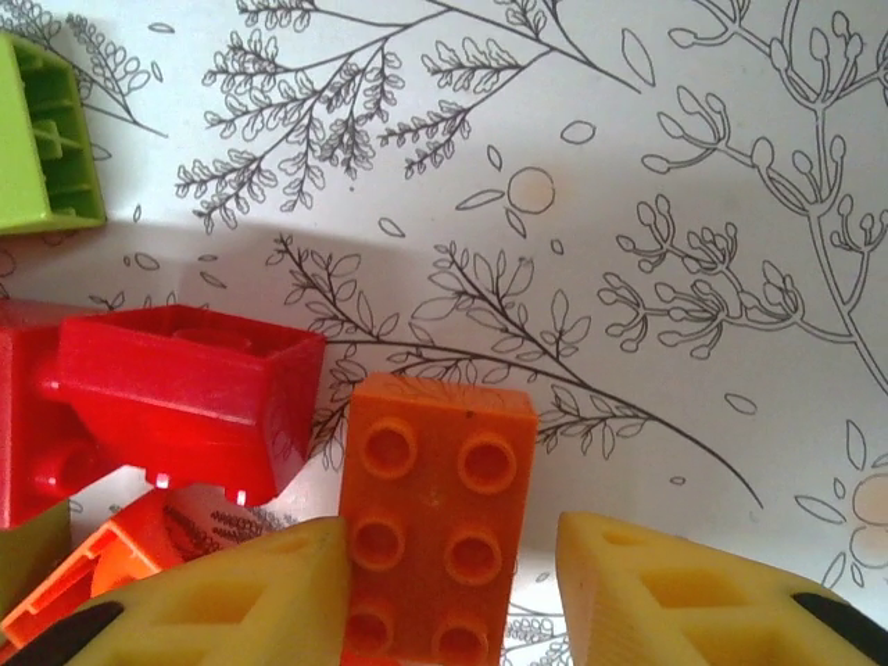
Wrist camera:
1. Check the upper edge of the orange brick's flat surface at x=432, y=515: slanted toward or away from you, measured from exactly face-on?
Toward me.
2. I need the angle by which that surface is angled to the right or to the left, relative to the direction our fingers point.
To the left by 1°.
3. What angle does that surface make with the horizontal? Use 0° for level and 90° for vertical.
2°.
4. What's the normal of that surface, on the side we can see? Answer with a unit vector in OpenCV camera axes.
[-0.02, 0.12, -0.99]
